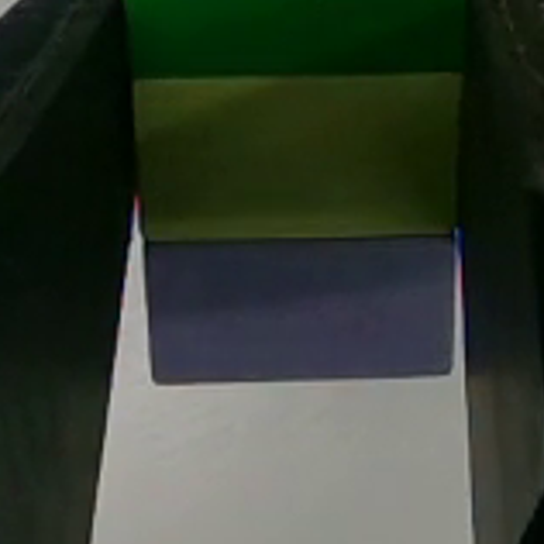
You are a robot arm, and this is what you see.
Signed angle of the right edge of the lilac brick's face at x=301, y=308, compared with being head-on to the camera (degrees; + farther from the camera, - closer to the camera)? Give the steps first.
Normal (right, down, forward): (0.00, 0.66, -0.75)
Result: 1
